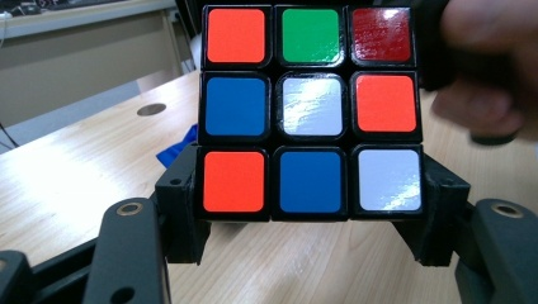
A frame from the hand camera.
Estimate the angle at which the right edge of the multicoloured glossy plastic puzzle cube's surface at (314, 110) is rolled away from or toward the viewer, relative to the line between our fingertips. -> toward the viewer by 2°
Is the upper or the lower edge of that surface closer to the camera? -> the lower edge
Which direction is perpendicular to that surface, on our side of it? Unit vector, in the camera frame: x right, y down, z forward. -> [-0.03, -0.08, -1.00]
